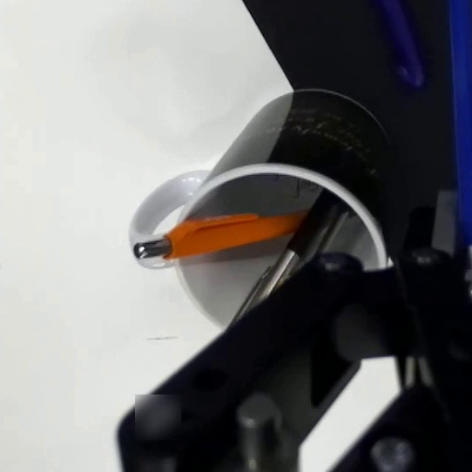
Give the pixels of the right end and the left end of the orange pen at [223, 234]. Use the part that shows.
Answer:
[307, 219] and [133, 251]
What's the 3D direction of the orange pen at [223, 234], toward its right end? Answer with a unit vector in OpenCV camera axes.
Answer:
(0.76, -0.14, 0.64)
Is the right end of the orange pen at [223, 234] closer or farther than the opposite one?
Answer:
Farther
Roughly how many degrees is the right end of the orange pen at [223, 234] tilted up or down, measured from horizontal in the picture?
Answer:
10° up
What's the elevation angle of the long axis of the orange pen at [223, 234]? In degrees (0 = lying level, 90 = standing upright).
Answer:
52°
